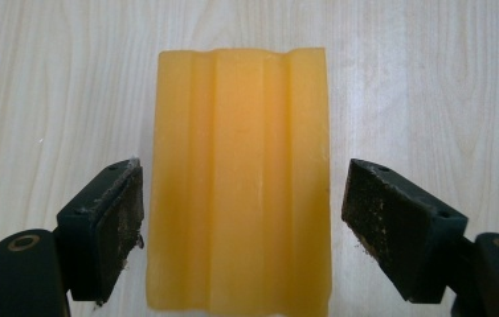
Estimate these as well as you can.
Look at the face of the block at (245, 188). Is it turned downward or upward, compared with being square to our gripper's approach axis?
Upward

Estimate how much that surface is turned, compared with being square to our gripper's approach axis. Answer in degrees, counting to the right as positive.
-5

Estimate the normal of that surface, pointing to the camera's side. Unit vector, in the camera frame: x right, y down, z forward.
(0.02, -0.14, -0.99)

